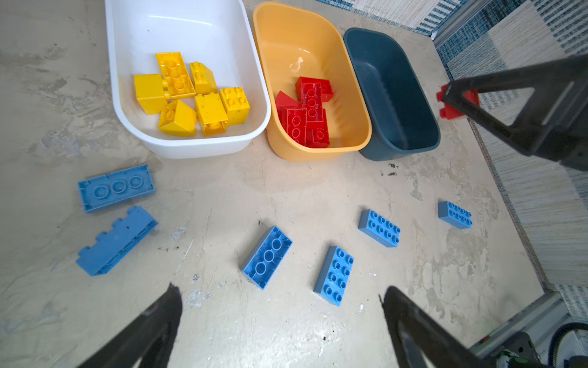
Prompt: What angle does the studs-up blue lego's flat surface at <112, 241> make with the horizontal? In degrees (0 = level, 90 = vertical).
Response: 1 degree

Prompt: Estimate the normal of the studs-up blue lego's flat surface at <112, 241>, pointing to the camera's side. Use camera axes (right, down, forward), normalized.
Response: (0.38, -0.30, -0.88)

